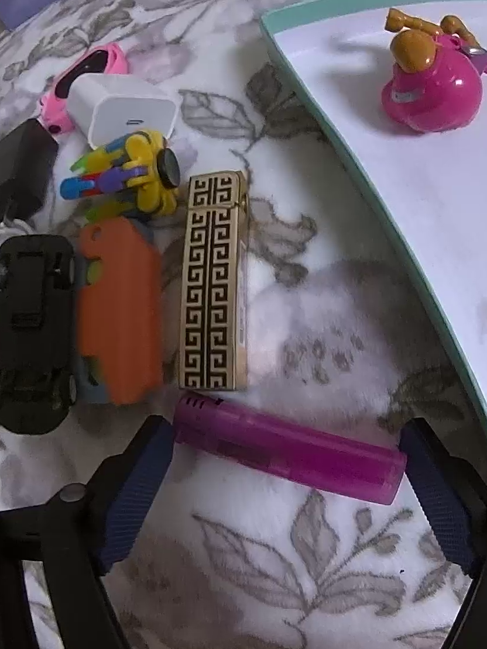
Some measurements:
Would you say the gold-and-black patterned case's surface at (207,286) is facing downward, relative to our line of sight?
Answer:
Nope
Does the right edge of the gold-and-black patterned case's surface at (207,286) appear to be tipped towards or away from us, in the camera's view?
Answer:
Towards
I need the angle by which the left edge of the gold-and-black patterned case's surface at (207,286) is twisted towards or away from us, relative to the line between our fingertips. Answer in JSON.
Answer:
{"direction": "away", "degrees": 9}
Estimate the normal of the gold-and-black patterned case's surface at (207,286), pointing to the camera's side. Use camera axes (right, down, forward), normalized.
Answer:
[-0.25, -0.15, -0.96]
